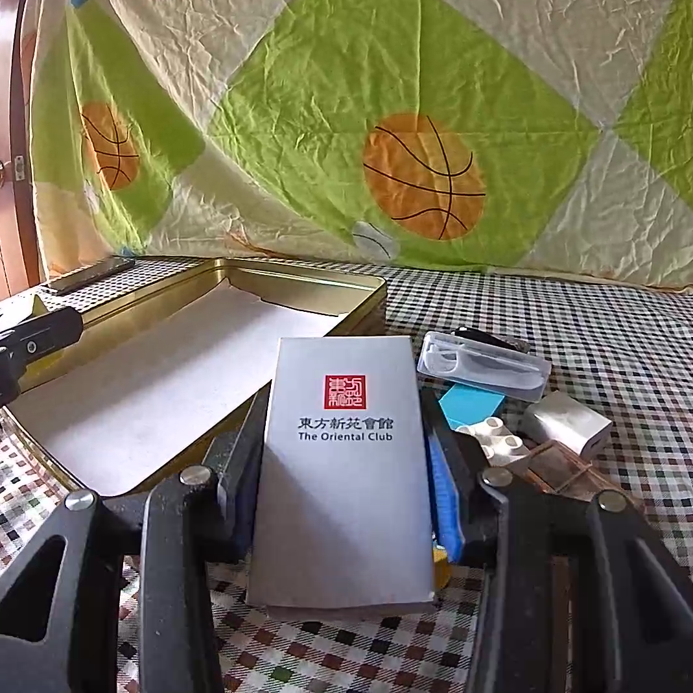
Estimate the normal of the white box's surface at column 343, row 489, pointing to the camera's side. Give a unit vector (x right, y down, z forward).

(0.00, -0.61, -0.79)

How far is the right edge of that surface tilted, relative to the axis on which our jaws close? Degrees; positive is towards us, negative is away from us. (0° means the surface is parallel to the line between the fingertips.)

1

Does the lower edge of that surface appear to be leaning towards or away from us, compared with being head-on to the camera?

towards us

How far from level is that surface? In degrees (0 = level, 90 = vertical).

23 degrees

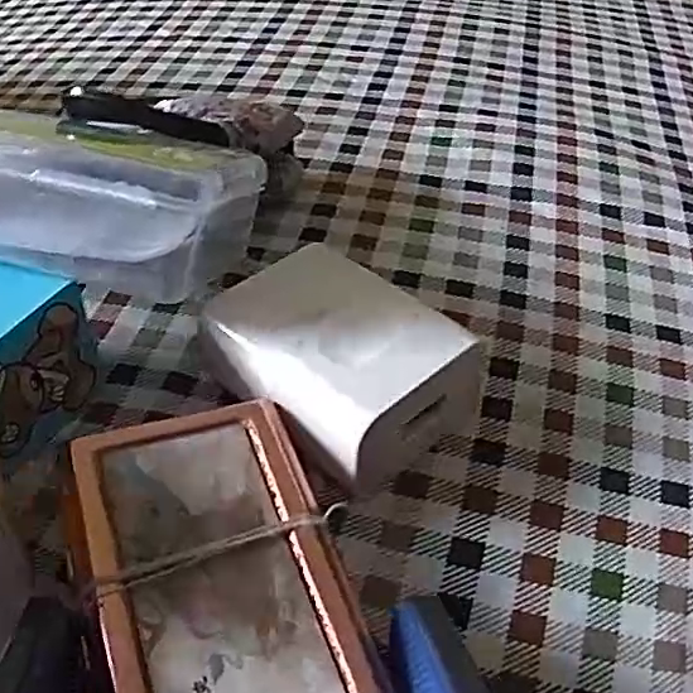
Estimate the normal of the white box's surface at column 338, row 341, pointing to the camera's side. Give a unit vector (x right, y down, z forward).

(0.00, -0.72, -0.69)

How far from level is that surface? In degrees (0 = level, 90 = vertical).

1 degree

